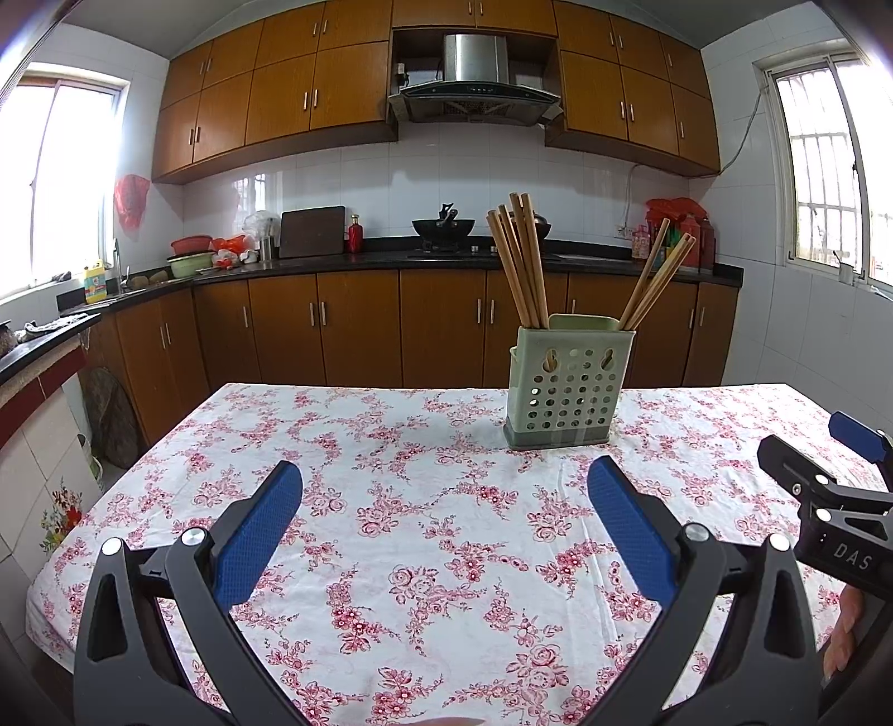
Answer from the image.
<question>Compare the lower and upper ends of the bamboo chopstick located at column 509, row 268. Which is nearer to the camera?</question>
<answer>Upper.</answer>
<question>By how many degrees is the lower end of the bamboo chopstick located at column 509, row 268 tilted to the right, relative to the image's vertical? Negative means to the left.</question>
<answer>18</answer>
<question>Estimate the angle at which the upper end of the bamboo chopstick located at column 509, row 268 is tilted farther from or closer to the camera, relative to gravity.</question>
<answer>21° closer.</answer>
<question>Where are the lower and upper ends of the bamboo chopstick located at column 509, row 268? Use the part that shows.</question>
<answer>column 527, row 327 and column 490, row 210</answer>
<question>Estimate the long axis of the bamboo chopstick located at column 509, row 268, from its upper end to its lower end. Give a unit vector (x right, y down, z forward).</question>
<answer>(0.36, 0.73, 0.58)</answer>
